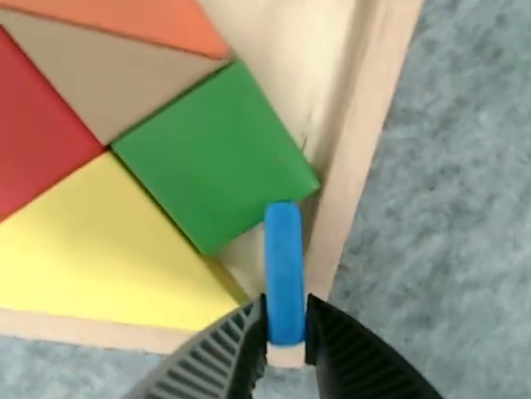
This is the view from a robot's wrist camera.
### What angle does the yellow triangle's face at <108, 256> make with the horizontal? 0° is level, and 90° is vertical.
4°.

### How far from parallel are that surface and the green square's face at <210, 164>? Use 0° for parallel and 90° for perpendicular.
1°.

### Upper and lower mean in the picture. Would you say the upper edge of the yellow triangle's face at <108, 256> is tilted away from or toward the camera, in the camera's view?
Toward the camera.

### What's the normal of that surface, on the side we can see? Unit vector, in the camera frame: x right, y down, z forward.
x=0.04, y=0.48, z=-0.88

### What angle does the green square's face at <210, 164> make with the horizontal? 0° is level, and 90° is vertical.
2°.

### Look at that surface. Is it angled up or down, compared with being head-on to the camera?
Down.

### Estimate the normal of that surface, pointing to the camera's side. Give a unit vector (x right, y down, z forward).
x=0.04, y=0.50, z=-0.87

